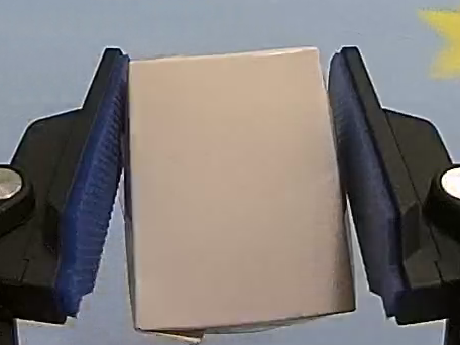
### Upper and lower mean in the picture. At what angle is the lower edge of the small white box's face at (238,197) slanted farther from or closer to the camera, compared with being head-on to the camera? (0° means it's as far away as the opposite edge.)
11° closer

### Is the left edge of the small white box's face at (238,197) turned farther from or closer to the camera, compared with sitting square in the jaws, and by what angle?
2° closer

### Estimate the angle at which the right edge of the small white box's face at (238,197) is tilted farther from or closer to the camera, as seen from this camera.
4° farther

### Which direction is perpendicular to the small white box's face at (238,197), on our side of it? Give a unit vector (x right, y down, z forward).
x=0.05, y=-0.23, z=-0.97

